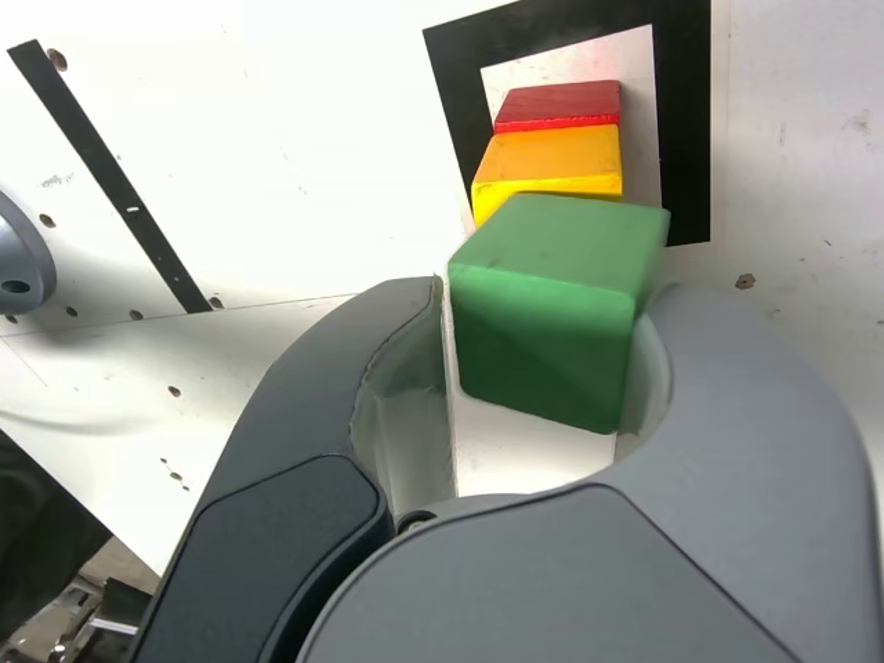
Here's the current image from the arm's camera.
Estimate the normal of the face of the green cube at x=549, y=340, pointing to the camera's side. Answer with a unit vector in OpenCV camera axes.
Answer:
x=-0.45, y=0.48, z=-0.76
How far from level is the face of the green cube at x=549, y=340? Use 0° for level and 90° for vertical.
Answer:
16 degrees
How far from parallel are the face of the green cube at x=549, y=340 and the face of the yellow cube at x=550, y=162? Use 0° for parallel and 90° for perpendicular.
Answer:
80 degrees
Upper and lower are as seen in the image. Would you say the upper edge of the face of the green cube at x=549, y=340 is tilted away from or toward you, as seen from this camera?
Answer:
toward me
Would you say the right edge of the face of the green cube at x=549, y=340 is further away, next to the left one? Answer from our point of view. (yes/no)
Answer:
no
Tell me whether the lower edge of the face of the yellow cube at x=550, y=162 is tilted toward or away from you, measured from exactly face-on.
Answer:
toward me
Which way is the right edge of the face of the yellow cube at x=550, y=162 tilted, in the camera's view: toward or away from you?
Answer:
toward me
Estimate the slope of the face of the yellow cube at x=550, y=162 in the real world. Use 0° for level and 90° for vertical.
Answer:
89 degrees
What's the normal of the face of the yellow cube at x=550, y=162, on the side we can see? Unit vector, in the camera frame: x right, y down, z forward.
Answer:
x=-0.17, y=-0.77, z=-0.61
